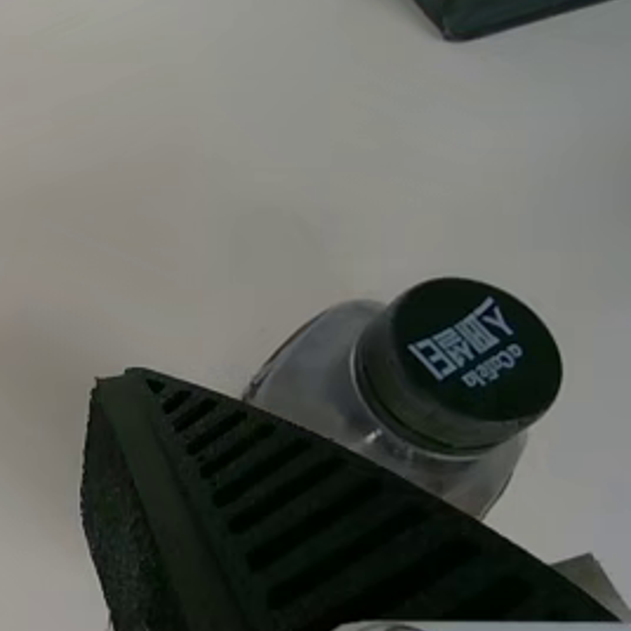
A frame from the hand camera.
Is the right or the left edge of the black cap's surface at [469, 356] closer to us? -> left
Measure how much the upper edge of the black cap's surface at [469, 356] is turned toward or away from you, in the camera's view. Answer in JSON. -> {"direction": "away", "degrees": 29}
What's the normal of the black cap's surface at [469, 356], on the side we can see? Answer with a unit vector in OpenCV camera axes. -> (0.35, -0.47, -0.81)
